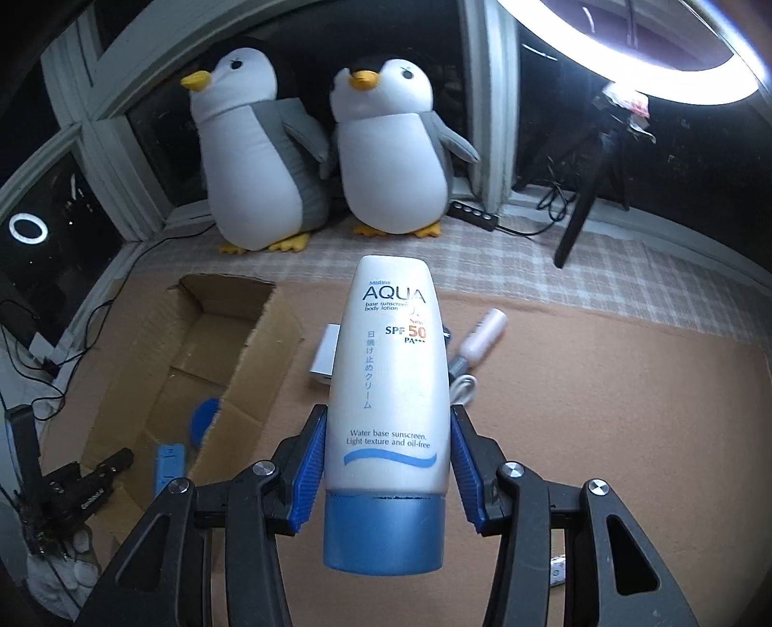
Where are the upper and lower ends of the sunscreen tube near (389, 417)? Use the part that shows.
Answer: (393, 256) and (384, 575)
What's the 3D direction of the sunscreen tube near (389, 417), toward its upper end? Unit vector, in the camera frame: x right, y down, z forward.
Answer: (0.03, -0.84, 0.55)
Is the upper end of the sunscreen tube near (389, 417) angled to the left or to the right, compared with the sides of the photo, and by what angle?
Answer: Right by 2 degrees.
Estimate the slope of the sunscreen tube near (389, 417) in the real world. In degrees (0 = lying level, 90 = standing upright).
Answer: 5 degrees.
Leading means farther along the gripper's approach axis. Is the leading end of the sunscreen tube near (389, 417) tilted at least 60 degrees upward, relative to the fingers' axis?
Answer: No.
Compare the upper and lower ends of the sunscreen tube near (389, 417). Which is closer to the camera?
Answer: Lower.
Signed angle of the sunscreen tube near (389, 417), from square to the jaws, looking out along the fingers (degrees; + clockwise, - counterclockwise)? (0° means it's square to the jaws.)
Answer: 2
